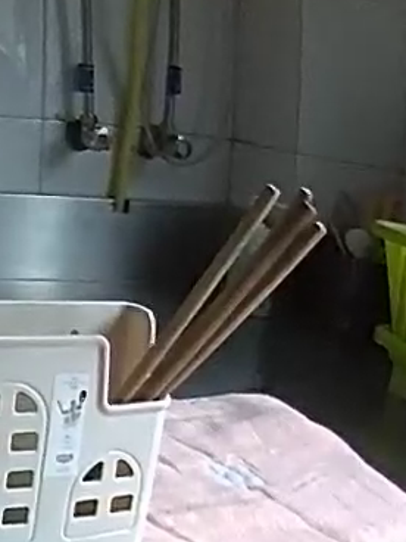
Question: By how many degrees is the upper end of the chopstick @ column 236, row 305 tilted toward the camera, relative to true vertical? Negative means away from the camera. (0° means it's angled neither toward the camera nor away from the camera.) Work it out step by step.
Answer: Ends: upper column 321, row 207; lower column 147, row 402
Axis, lower to upper (right, down, forward): x=0.66, y=-0.73, z=-0.18
Up: x=0.15, y=-0.97, z=-0.18
Result: 0

